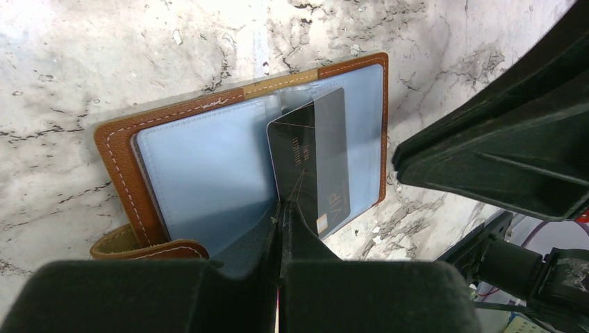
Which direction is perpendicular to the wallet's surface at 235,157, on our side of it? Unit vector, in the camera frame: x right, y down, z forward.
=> [0.62, 0.20, -0.76]
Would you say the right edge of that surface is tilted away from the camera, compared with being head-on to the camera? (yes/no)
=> Yes.
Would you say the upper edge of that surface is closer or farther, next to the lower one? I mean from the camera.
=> Closer.
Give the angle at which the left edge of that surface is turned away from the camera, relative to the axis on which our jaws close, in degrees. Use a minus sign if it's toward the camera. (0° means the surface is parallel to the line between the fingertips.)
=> -38
